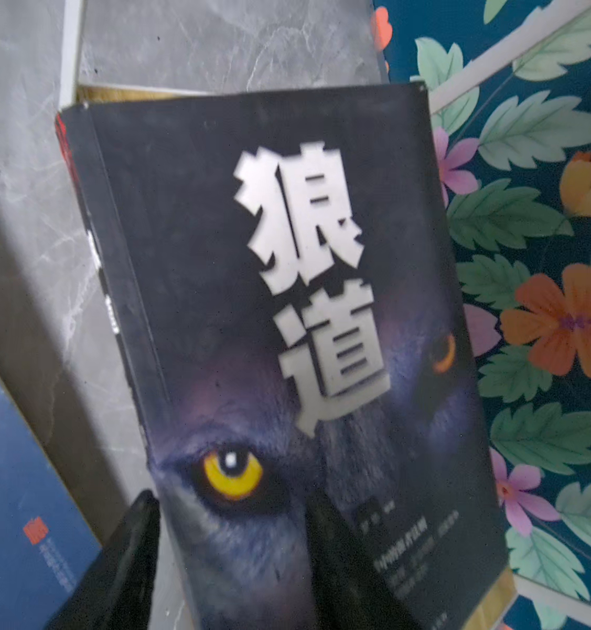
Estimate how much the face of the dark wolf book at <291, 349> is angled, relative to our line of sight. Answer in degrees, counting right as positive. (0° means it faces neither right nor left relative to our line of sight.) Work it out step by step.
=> Normal (right, down, forward): x=0.58, y=-0.04, z=-0.81
Result: 35
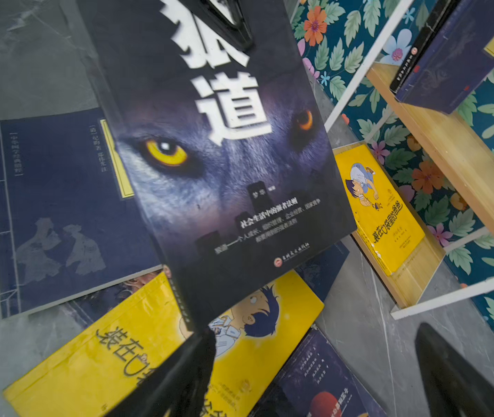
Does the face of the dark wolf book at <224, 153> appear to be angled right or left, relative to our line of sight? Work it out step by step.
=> Normal (right, down, forward): x=0.35, y=-0.11, z=-0.93
Result: right
